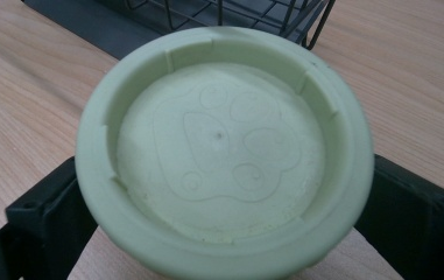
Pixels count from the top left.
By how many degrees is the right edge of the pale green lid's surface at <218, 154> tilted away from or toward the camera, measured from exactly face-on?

4 degrees away

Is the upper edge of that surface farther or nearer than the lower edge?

farther

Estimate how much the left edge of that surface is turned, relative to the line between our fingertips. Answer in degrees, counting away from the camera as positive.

1

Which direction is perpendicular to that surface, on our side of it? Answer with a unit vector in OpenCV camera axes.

(0.08, -0.45, -0.89)

